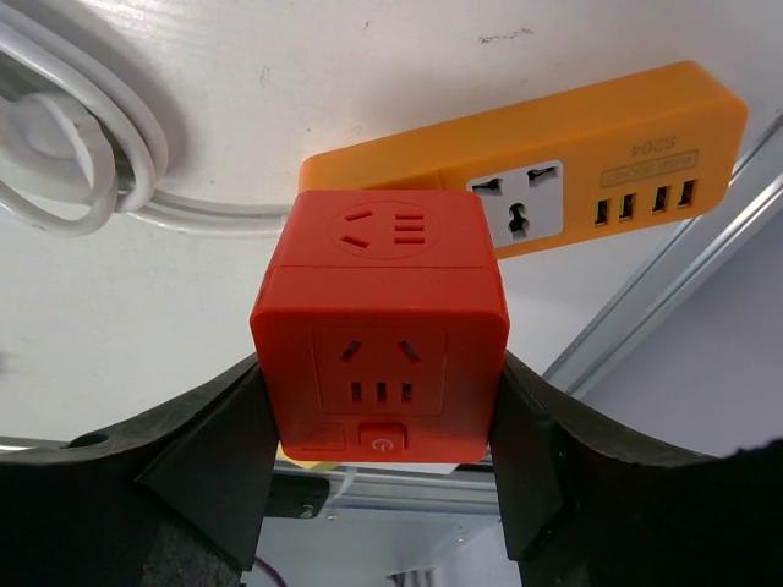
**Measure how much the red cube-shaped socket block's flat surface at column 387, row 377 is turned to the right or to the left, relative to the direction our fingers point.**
0 degrees

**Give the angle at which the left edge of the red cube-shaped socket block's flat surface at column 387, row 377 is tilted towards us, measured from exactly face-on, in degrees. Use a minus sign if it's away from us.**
-2

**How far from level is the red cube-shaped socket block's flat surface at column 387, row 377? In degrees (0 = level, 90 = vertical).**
11 degrees

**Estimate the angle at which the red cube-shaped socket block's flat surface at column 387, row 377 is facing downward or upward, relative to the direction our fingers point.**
upward by 15 degrees

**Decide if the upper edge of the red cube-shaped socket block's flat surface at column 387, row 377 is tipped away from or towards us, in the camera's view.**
towards us

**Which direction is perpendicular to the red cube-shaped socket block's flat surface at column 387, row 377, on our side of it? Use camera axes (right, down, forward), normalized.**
[-0.02, 0.59, -0.81]

